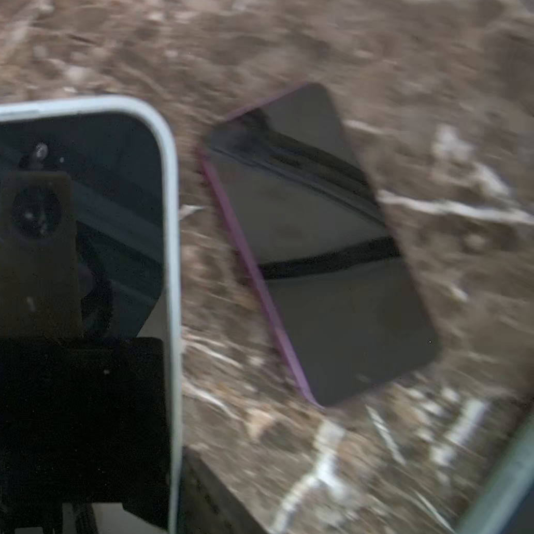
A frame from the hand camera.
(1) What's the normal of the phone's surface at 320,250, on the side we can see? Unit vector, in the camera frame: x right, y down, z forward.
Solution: (0.50, -0.06, -0.86)
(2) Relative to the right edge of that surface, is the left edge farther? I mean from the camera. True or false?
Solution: False
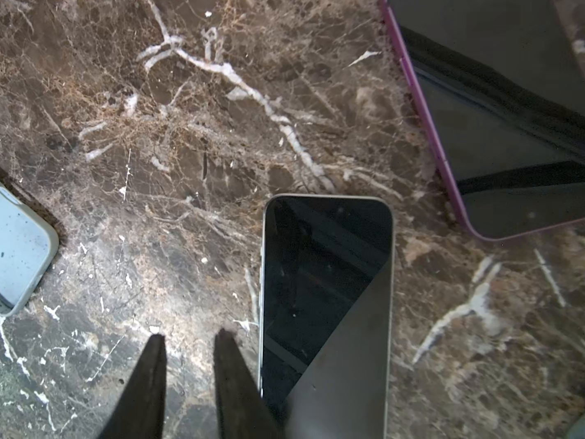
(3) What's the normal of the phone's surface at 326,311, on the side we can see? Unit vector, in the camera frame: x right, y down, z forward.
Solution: (0.06, 0.10, -0.99)
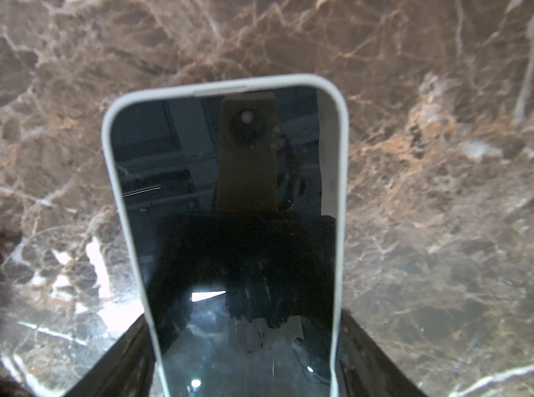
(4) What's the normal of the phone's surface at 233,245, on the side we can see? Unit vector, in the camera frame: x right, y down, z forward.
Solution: (0.09, 0.28, -0.96)
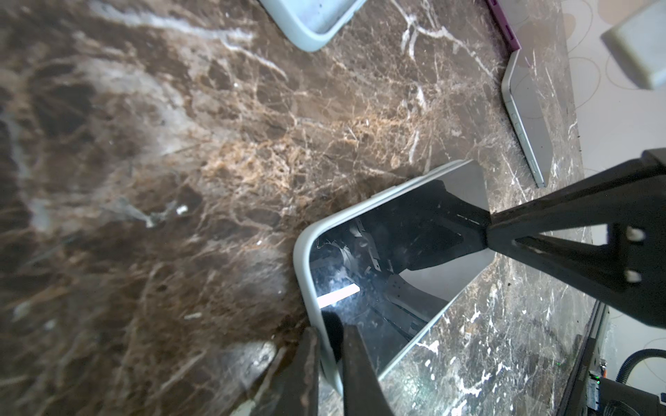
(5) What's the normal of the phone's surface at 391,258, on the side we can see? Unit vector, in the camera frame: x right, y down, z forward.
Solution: (0.54, -0.08, -0.84)
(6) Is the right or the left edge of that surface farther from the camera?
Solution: The right edge
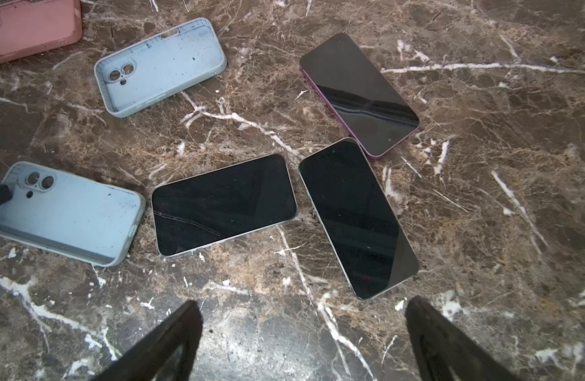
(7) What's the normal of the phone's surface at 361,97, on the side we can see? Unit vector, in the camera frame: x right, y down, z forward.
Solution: (-0.10, -0.21, -0.97)
